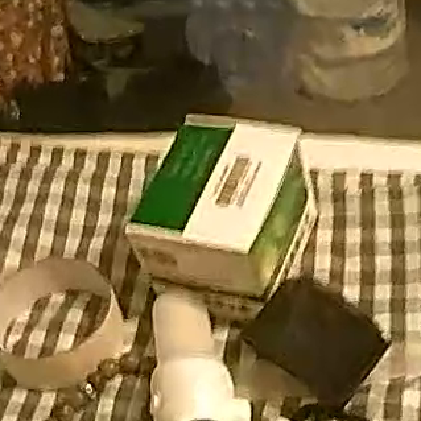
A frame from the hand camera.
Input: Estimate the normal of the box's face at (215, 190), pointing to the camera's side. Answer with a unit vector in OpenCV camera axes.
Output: (-0.22, -0.62, -0.75)
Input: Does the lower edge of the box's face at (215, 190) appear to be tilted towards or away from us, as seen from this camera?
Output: towards
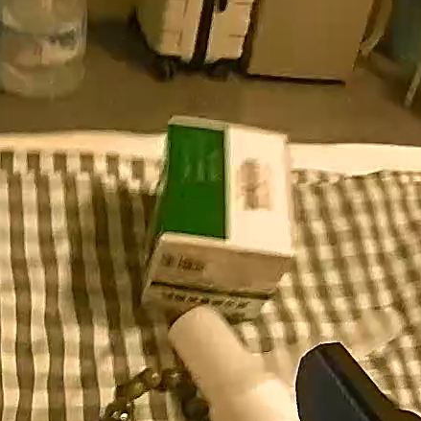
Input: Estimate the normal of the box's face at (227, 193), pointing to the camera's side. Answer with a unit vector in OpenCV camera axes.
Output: (0.24, -0.57, -0.79)
